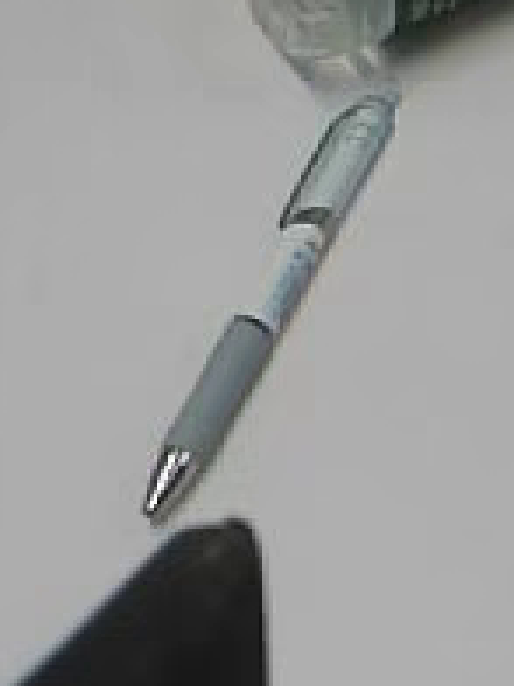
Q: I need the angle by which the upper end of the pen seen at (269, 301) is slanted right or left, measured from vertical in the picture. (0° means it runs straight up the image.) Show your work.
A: Ends: upper (380, 92); lower (153, 518)
Result: 28° right
